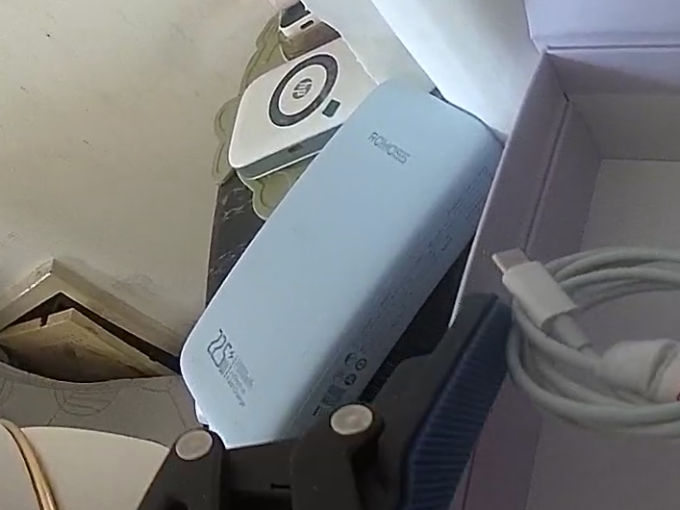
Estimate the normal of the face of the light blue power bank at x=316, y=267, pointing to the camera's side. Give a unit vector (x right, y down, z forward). (-0.58, -0.40, -0.71)
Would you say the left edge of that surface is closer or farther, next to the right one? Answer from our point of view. Farther
